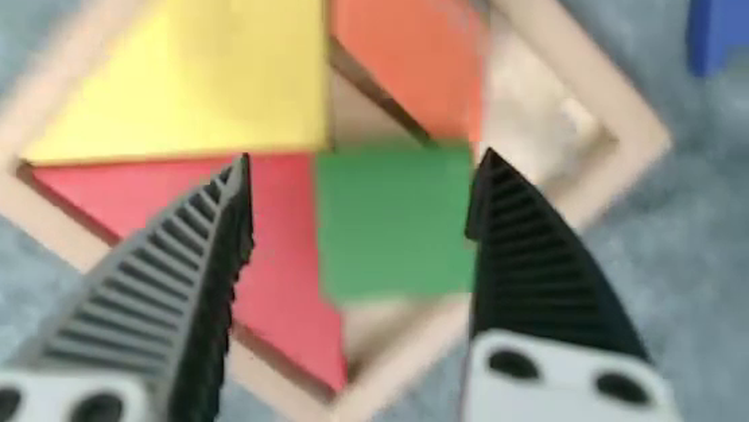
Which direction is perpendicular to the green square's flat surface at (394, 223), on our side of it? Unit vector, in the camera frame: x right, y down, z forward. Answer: x=0.13, y=0.45, z=-0.89
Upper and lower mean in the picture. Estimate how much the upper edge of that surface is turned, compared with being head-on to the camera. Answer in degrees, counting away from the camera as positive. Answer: -28
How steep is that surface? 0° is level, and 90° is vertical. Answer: 2 deg
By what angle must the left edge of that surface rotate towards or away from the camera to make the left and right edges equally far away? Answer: turn it away from the camera by 10 deg
